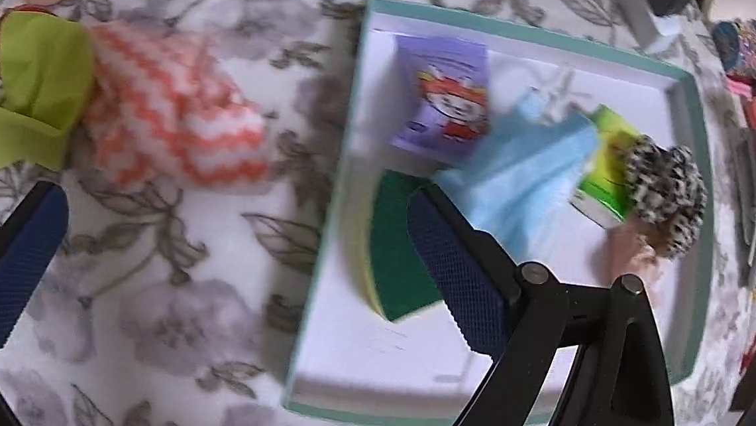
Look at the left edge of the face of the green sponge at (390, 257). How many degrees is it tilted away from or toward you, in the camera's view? 7° toward me.
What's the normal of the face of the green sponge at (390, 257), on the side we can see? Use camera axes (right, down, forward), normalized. x=0.09, y=-0.14, z=-0.99
